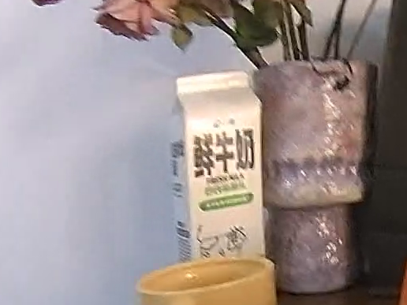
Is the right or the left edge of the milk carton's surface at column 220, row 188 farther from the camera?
Right.

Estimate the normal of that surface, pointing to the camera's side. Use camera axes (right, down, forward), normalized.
(0.24, -0.03, -0.97)

